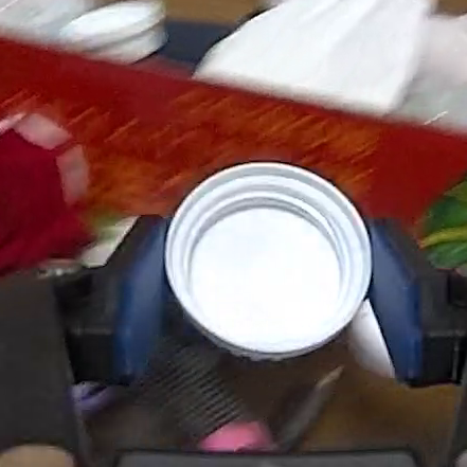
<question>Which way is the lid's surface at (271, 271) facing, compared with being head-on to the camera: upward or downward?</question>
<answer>up</answer>
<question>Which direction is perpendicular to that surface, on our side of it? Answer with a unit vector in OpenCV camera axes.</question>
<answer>(-0.02, -0.48, -0.87)</answer>
